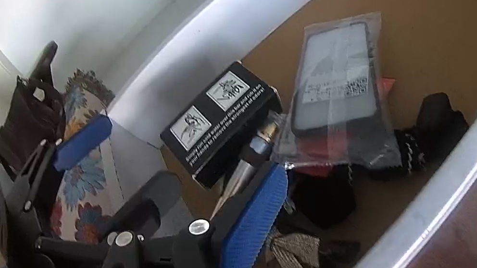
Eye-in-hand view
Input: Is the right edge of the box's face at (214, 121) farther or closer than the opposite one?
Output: Closer
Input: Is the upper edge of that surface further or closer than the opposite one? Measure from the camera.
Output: Further
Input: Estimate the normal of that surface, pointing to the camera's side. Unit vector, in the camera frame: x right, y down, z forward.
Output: [-0.32, -0.44, -0.84]
